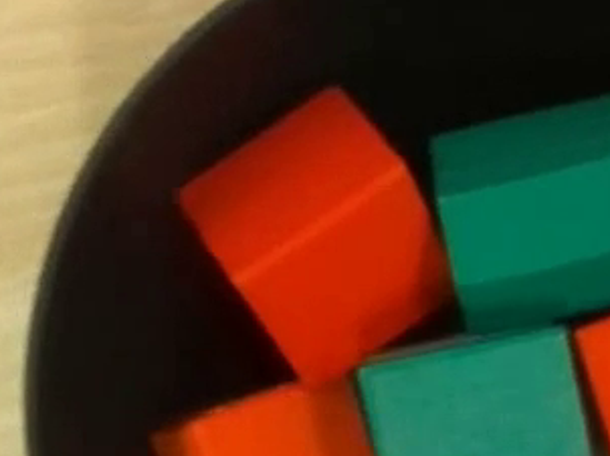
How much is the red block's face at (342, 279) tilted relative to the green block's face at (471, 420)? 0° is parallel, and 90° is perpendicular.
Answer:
37 deg
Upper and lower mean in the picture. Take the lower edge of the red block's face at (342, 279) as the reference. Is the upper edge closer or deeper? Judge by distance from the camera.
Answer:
closer
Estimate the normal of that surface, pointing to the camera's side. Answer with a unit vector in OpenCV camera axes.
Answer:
[0.32, 0.46, -0.83]
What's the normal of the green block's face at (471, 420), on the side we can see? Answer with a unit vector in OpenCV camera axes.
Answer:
[-0.13, 0.04, -0.99]
